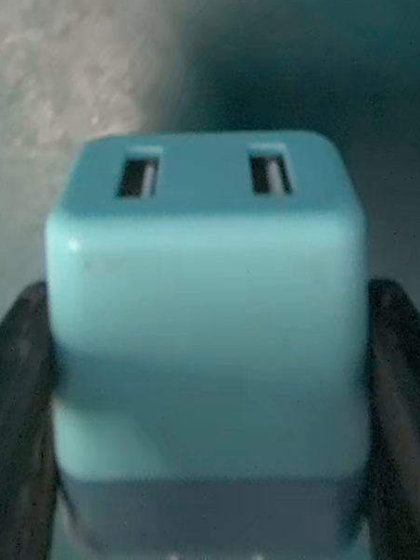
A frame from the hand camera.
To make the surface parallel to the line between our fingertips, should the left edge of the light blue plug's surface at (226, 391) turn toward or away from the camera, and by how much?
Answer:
Turn it toward the camera by 1 deg
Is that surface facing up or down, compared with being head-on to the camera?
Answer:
Down
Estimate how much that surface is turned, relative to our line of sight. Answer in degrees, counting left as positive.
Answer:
-2
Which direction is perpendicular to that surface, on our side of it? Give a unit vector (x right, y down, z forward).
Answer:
(0.02, 0.46, -0.89)
